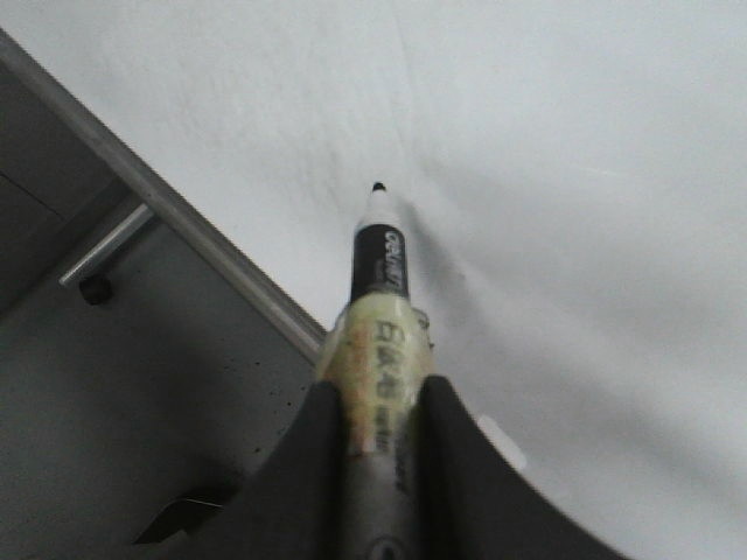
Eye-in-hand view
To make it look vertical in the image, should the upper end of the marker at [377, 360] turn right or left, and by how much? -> Turn it 1 deg left
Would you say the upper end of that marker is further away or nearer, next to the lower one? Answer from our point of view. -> Further away
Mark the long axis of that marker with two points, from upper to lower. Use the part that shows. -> [379, 183] and [375, 559]
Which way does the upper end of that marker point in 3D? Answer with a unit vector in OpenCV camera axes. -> x=0.01, y=-0.63, z=0.77
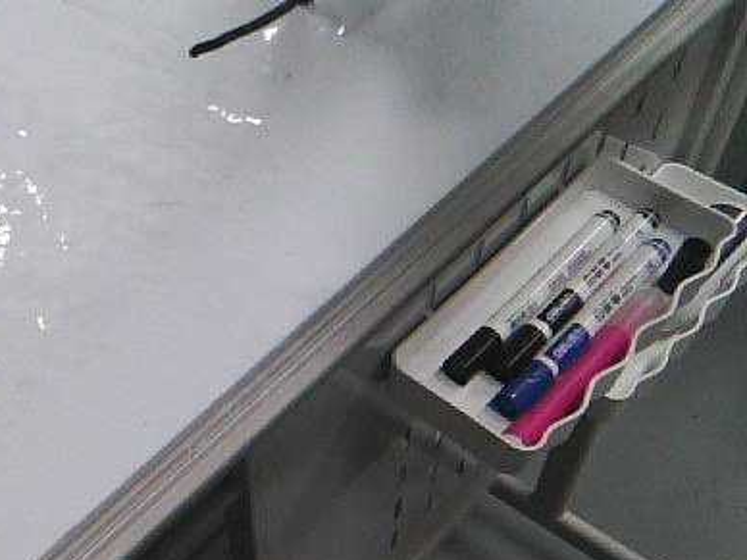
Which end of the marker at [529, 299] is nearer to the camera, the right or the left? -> Left
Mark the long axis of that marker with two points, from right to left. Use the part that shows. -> [615, 213] and [450, 378]
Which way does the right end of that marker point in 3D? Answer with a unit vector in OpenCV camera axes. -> x=0.60, y=-0.56, z=0.57
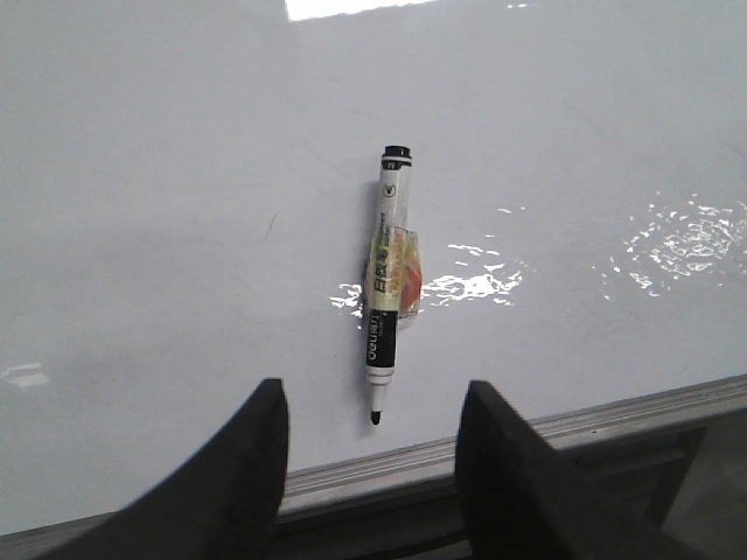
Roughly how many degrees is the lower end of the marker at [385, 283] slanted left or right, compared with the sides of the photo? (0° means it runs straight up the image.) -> 5 deg left
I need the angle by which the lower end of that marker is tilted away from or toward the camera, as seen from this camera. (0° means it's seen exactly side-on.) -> 4 deg away
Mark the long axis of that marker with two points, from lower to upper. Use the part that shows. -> [373, 424] and [397, 146]
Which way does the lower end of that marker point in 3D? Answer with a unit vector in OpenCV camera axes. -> x=-0.08, y=0.99, z=0.06
